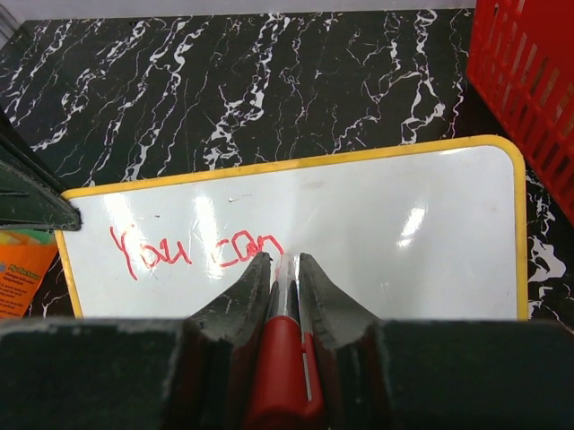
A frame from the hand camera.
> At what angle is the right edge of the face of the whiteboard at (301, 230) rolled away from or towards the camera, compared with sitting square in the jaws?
towards the camera by 9°
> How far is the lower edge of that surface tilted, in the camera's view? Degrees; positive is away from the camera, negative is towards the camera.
8
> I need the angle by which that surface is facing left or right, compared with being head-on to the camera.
left by 7°
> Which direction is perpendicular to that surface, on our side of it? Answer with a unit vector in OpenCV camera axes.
(-0.16, 0.09, -0.98)
